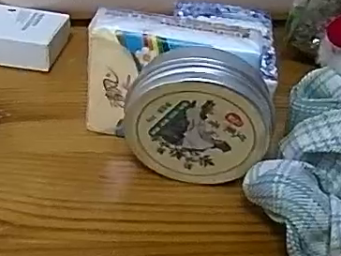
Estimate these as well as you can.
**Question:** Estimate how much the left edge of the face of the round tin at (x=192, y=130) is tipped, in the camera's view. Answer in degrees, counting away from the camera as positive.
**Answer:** 7

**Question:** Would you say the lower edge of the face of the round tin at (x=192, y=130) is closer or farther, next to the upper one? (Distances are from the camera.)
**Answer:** Farther.

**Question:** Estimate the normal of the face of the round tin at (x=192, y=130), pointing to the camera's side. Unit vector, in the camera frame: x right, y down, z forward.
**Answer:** x=-0.12, y=0.63, z=-0.76

